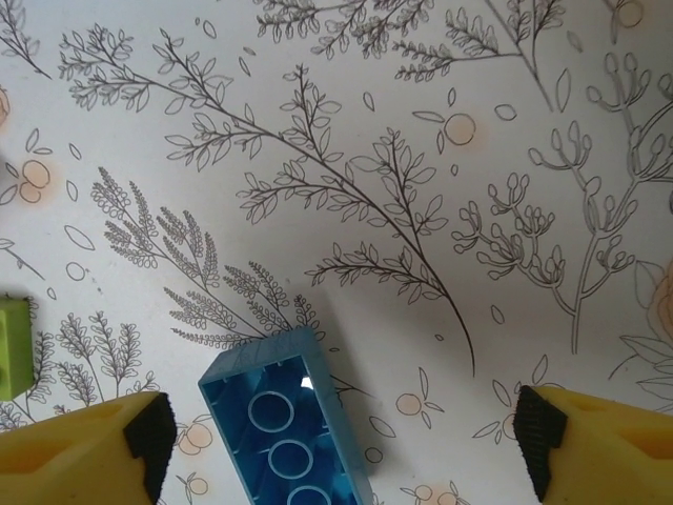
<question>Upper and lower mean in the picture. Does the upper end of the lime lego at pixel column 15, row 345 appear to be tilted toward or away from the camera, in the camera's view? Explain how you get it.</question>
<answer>Ends: upper column 12, row 294; lower column 18, row 398
Axis, lower to upper (right, down, forward): [0.06, -0.99, -0.16]
Result: Toward.</answer>
